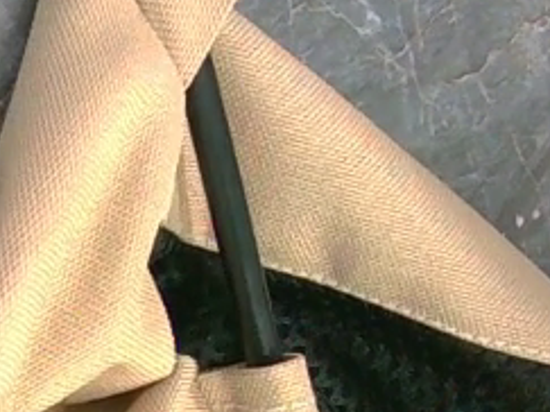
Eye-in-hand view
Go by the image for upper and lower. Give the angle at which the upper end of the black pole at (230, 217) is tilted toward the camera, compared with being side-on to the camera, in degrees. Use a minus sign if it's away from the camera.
-7
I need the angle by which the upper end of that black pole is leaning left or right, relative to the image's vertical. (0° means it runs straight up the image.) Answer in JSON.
{"direction": "left", "degrees": 14}
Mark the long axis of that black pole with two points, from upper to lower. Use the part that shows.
(192, 64) and (267, 364)
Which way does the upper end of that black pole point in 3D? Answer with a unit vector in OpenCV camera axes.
[-0.26, -0.96, 0.12]
